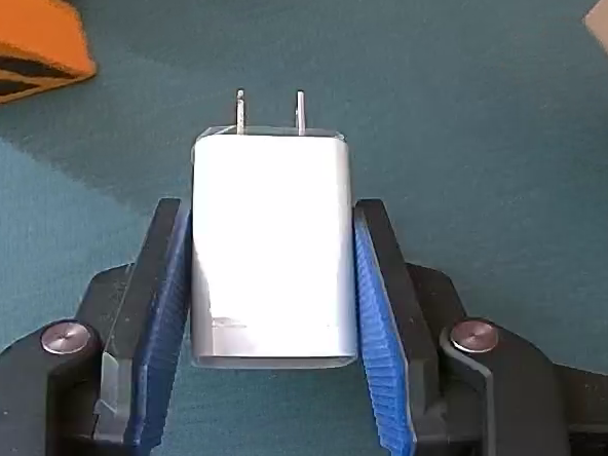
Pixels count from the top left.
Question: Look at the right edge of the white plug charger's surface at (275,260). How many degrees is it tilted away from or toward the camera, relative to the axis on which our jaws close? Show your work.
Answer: Normal (right, down, forward): (0.11, -0.25, -0.96)
Line between the fingertips: (1.00, 0.00, 0.05)
Result: away from the camera by 3 deg

